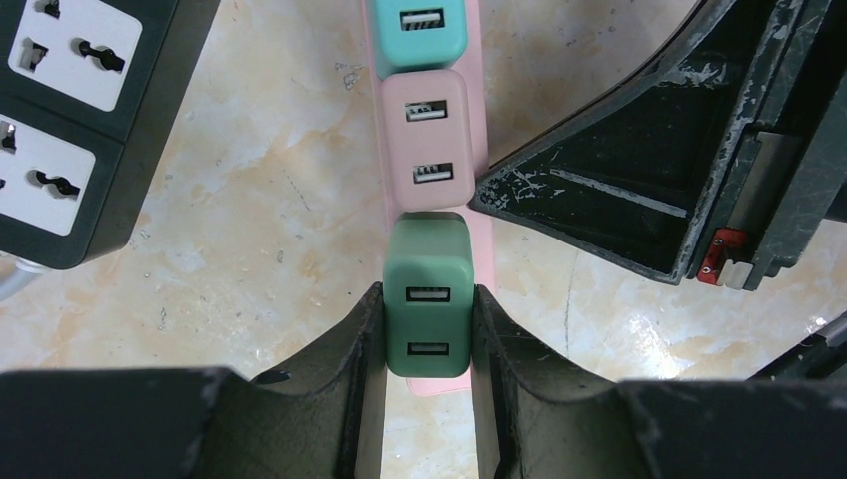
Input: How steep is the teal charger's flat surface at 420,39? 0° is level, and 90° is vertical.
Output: 12°
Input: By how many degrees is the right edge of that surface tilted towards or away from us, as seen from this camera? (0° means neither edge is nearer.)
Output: 5° towards
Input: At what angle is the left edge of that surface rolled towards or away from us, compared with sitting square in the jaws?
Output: 4° away
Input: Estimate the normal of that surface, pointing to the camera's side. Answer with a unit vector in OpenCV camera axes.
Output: [-0.08, 0.28, -0.96]
